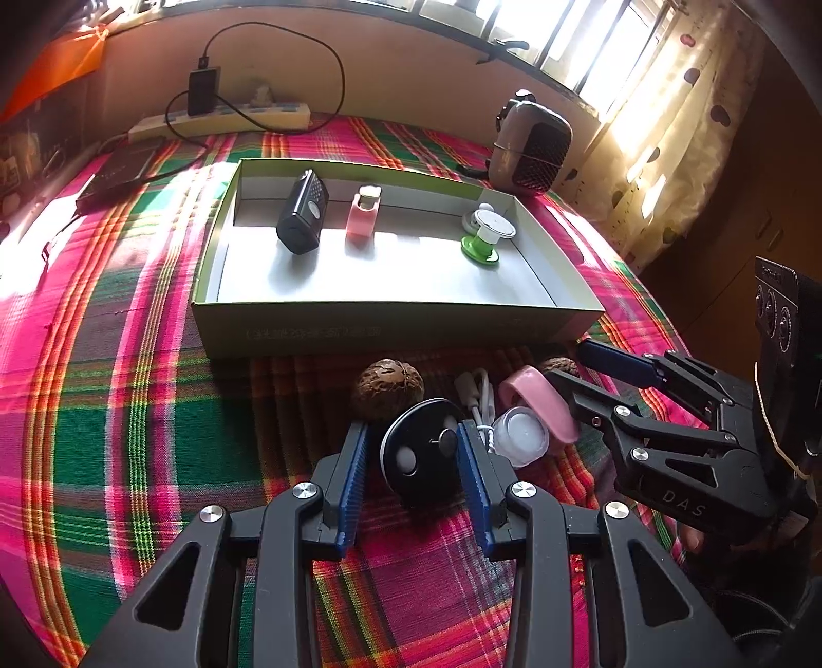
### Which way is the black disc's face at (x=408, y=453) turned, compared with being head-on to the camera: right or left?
right

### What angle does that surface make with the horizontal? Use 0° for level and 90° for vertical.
22 deg

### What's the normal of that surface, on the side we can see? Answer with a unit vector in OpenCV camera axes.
[0.44, -0.27, -0.85]

